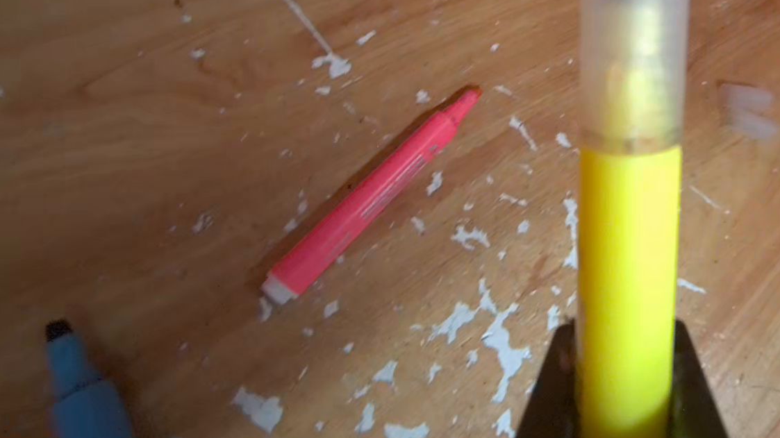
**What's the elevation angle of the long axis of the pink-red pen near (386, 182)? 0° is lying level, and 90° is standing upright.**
0°.

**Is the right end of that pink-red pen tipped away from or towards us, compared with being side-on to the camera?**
Away.

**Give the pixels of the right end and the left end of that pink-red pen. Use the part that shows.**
(479, 90) and (269, 298)

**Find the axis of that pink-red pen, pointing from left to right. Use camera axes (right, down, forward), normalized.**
(0.69, -0.72, 0.11)

